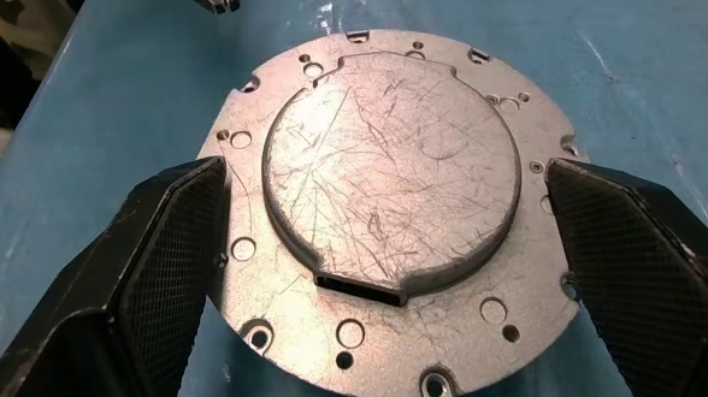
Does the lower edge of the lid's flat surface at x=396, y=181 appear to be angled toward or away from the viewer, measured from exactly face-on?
Toward
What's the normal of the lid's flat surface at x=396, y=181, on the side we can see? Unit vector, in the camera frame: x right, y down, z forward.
[0.03, -0.49, -0.87]
